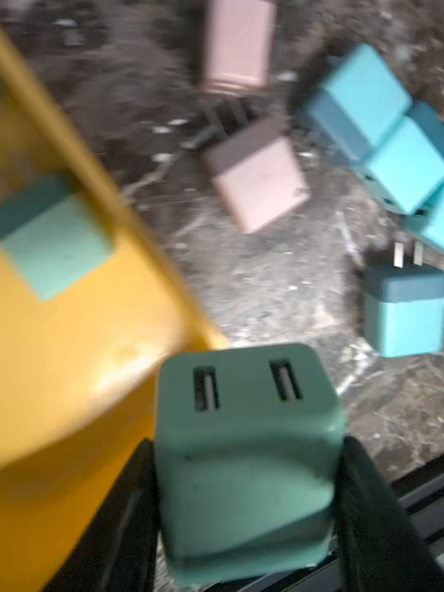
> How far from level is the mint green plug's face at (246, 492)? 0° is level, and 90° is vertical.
9°.
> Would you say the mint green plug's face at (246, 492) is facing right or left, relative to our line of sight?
Right.
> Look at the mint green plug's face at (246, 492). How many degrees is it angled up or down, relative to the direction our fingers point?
Up by 10°.
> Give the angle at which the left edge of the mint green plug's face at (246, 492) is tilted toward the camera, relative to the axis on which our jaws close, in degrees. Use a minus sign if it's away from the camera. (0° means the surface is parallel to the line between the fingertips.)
7
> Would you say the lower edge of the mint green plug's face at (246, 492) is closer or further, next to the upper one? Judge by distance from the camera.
Further.
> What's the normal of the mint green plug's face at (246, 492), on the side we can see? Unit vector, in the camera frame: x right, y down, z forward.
[0.08, 0.41, -0.91]
